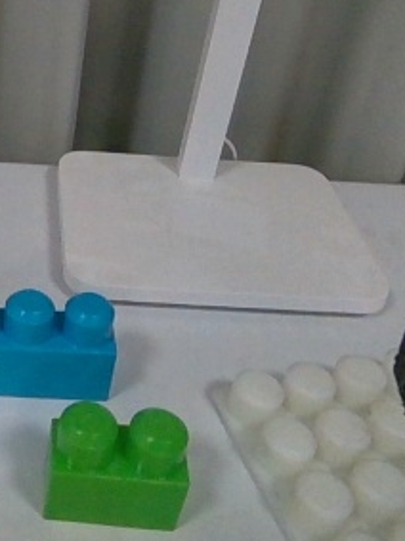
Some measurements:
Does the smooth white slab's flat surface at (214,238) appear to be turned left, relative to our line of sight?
no

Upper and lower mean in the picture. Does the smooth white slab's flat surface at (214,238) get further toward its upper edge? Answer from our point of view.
yes

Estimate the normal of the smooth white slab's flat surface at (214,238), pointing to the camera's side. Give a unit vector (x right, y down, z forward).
[0.21, -0.79, -0.58]

